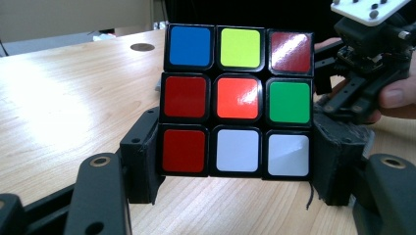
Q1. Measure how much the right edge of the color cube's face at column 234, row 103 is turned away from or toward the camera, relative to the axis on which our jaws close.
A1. 1° toward the camera

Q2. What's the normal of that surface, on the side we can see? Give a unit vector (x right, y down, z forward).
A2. [-0.02, -0.05, -1.00]

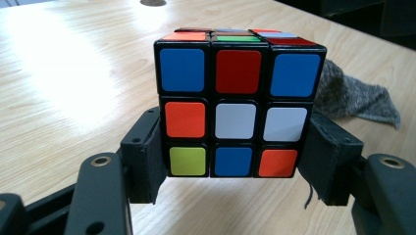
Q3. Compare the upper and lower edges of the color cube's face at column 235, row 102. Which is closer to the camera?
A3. the upper edge

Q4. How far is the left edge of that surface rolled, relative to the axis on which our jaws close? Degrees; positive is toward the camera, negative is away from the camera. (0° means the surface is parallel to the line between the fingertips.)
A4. 0

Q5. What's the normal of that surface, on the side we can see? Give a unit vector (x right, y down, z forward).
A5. [-0.01, 0.43, -0.90]

